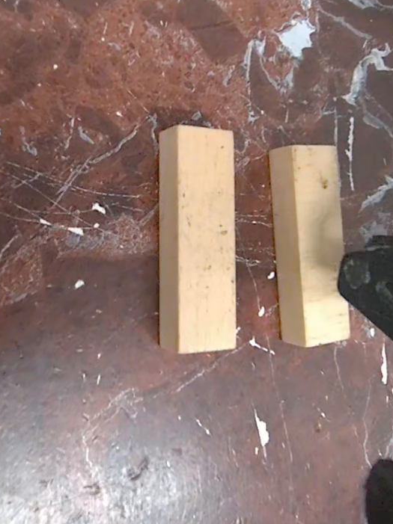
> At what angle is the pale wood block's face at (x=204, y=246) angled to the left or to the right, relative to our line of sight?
Right by 34°.
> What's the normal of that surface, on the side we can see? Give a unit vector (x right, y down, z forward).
x=0.54, y=0.02, z=-0.84
